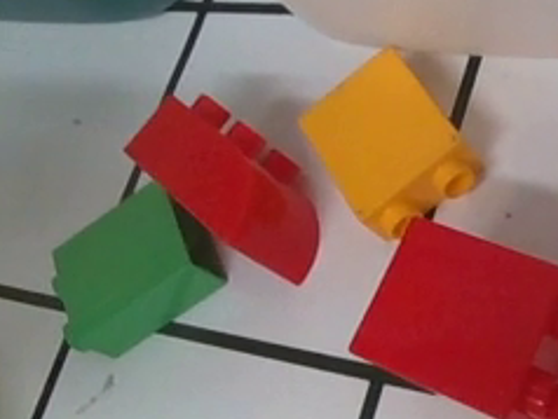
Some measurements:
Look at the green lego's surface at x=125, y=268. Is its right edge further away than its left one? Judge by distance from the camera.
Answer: No.
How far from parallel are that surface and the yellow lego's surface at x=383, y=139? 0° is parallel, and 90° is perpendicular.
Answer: 0 degrees.
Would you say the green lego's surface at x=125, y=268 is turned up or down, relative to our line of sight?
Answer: Up.
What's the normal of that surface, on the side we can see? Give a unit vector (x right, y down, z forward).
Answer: [-0.55, -0.37, -0.75]
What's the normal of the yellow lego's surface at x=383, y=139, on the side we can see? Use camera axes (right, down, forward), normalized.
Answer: [-0.54, -0.36, -0.76]
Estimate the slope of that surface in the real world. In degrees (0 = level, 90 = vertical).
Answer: 1 degree.
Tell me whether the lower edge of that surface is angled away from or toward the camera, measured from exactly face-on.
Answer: Toward the camera.
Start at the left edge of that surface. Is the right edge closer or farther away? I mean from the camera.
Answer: Closer.
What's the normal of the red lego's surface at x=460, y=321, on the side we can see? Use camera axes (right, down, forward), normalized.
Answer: [-0.53, -0.36, -0.77]
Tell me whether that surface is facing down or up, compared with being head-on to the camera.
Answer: Up.
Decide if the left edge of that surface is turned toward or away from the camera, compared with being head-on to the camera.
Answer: Away from the camera.
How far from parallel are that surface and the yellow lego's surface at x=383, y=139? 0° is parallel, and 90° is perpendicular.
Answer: 1 degree.
